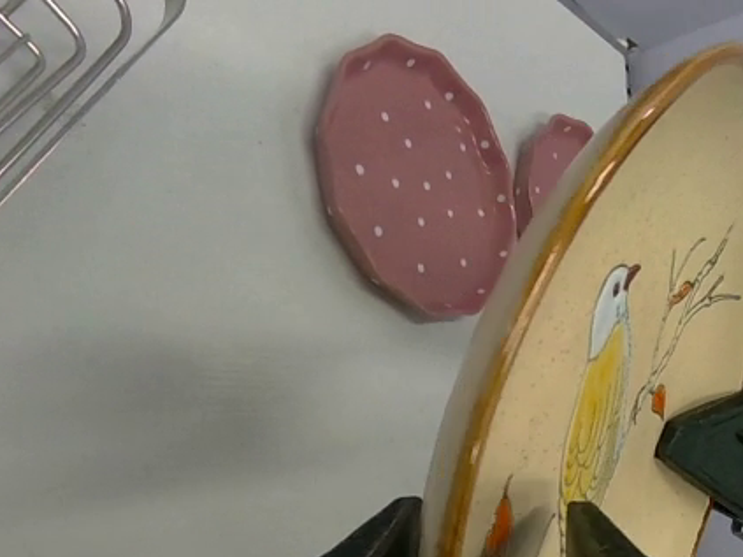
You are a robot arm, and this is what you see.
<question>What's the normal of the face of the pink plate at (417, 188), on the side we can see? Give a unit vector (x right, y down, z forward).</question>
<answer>(0.67, -0.19, -0.72)</answer>
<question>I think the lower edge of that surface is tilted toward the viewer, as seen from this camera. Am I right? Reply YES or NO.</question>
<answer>YES</answer>
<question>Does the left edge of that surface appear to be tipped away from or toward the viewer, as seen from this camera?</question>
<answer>Toward the viewer.</answer>
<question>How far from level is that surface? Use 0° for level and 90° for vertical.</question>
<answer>0°.</answer>
